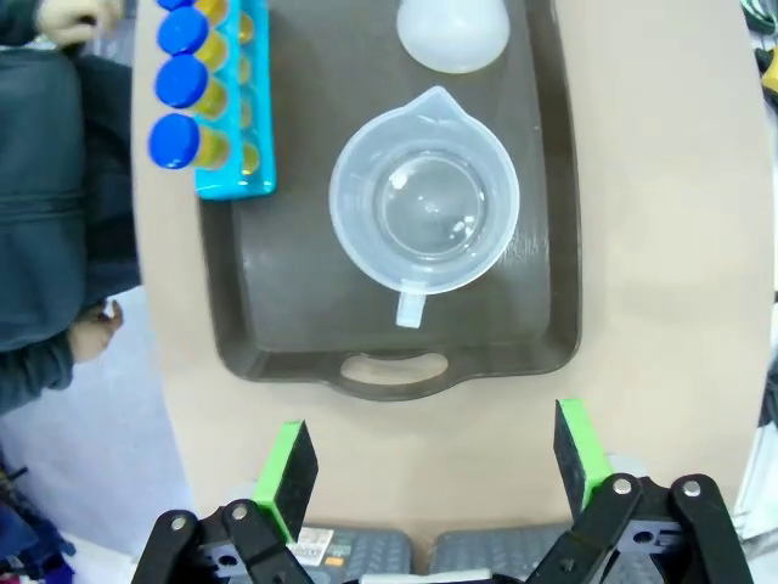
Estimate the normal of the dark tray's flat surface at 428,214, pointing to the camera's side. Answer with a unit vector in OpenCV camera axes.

x=-0.12, y=0.17, z=-0.98

